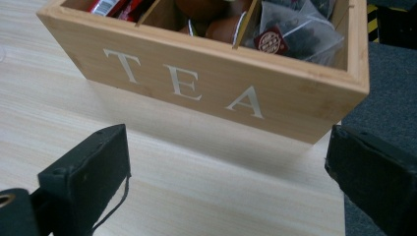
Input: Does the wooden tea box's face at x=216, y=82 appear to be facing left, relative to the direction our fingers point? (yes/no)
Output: yes
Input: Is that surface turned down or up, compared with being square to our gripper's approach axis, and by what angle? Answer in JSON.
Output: {"direction": "down", "degrees": 42}
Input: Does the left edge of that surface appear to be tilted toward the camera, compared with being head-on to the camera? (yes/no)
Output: no
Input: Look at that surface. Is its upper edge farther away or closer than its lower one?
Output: closer
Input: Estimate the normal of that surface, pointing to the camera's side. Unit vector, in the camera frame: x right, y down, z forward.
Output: x=-0.32, y=0.81, z=-0.48
